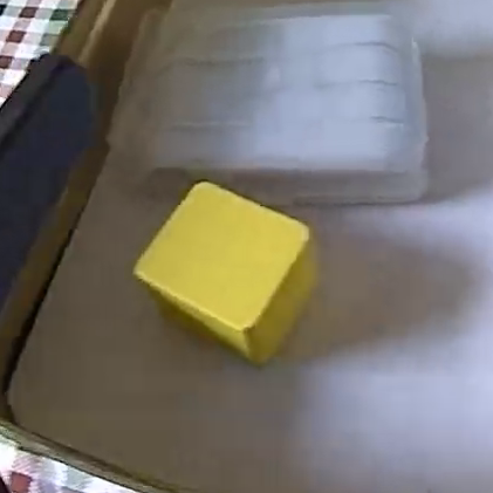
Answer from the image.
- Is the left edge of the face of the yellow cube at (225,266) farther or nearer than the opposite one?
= farther
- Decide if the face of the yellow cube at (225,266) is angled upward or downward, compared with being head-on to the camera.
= upward
